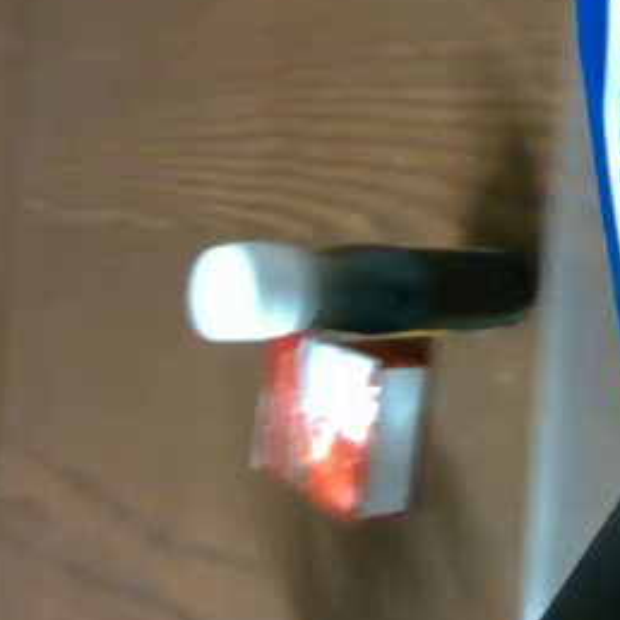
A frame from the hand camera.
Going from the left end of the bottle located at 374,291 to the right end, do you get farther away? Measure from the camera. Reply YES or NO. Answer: YES
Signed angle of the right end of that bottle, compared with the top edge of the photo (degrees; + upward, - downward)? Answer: 1
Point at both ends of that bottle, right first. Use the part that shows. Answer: 534,290 and 188,293
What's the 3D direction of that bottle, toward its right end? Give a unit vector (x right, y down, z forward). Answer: (0.92, -0.01, 0.39)
